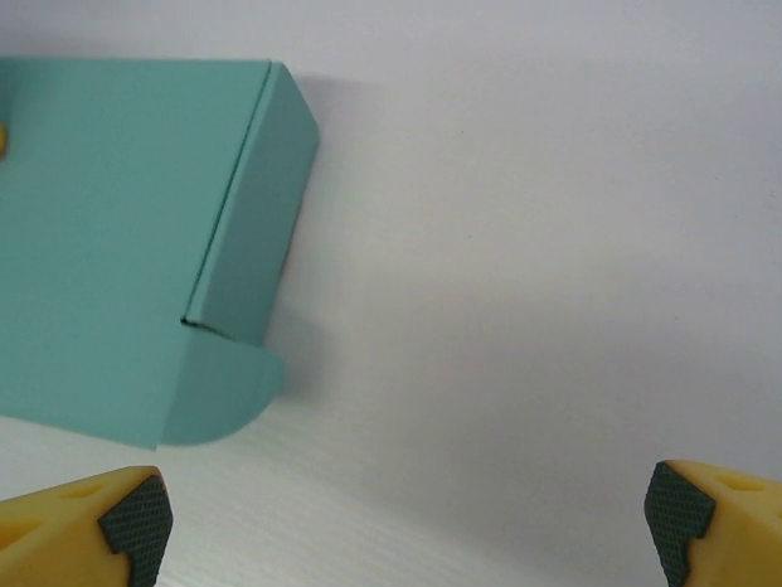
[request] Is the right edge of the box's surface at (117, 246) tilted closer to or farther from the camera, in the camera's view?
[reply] Closer
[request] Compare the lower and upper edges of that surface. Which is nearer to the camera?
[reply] Lower
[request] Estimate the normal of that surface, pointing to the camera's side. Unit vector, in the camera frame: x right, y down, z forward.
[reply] (-0.17, -0.30, -0.94)
